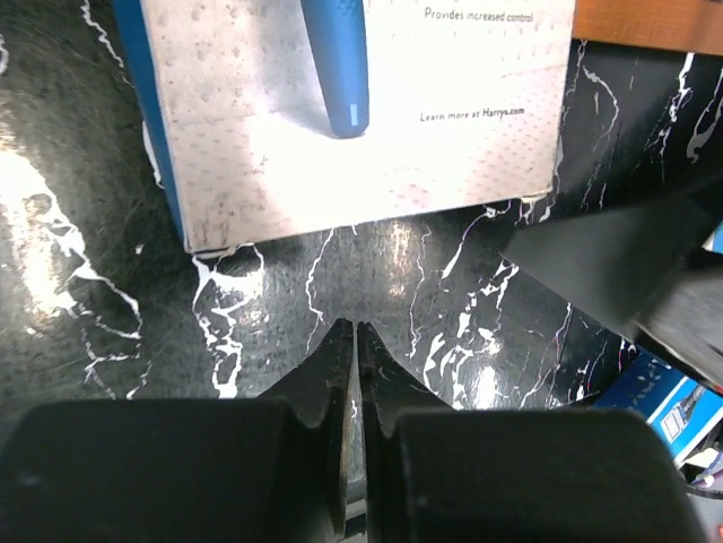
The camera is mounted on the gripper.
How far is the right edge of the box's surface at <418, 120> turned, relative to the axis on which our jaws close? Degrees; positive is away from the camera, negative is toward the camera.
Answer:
25
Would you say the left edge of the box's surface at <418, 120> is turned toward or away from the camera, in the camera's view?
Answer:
Toward the camera
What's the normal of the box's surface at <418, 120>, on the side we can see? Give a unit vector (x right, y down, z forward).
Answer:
(0.42, 0.36, -0.83)
